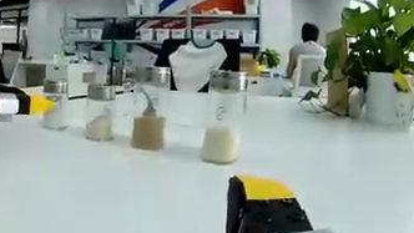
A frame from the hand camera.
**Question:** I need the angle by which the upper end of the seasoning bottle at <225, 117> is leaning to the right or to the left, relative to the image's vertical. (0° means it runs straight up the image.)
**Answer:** 7 degrees right.

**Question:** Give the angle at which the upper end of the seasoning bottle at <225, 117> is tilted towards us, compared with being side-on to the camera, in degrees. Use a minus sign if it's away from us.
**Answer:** 12

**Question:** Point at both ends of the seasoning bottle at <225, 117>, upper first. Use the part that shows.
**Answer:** <229, 70> and <218, 163>

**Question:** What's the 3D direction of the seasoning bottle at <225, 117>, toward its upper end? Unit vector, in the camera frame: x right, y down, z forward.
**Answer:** (0.10, -0.98, -0.20)

